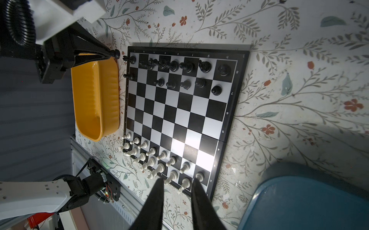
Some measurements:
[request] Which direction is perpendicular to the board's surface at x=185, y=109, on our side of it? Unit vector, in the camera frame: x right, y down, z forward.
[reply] x=-0.49, y=0.15, z=-0.86
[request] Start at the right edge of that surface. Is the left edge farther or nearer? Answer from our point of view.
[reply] farther
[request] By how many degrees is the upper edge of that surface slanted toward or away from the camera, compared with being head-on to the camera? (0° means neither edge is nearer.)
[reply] toward the camera by 7 degrees
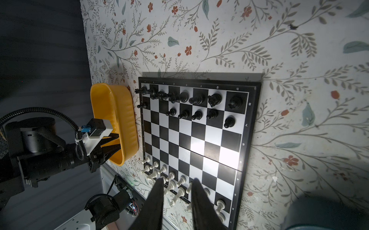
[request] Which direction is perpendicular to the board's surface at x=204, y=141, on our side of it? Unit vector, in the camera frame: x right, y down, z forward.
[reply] x=-0.57, y=0.22, z=-0.79
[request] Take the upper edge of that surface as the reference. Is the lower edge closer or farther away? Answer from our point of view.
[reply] farther away
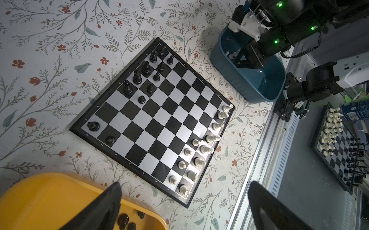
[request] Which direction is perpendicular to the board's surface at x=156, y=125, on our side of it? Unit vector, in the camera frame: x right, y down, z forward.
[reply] x=0.34, y=-0.19, z=-0.92
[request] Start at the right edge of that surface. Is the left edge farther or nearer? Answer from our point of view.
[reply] nearer
